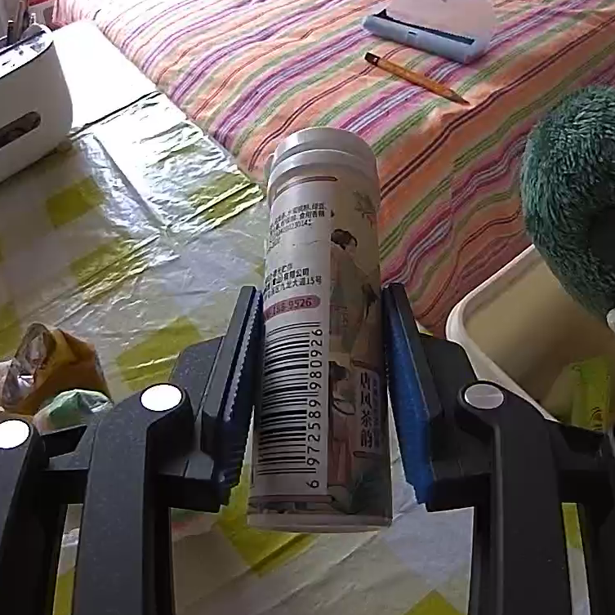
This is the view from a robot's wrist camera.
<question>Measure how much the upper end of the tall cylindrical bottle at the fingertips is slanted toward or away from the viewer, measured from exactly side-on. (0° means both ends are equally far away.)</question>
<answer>26° away from the viewer</answer>
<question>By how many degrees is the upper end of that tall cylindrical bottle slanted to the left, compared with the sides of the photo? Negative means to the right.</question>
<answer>0</answer>
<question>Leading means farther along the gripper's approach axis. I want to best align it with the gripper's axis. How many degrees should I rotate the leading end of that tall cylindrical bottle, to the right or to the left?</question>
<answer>turn it 1° to the left</answer>
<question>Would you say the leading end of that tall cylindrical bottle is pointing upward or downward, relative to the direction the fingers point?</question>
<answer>upward</answer>
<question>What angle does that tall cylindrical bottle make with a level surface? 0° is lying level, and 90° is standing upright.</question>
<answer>12°</answer>
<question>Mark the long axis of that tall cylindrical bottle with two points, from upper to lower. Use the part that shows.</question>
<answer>(322, 127) and (319, 532)</answer>
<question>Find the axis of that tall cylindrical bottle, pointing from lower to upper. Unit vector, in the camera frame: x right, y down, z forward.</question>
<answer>x=0.02, y=-0.91, z=0.41</answer>
